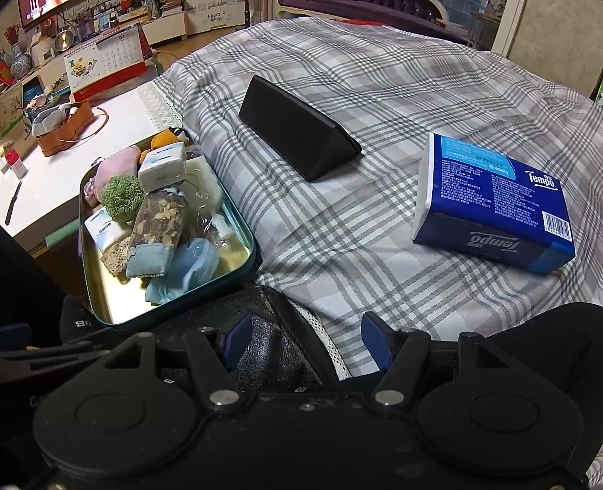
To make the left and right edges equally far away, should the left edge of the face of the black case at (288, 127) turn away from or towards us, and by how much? turn it 49° towards us
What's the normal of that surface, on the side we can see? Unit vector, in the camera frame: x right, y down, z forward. [-0.72, 0.18, -0.68]
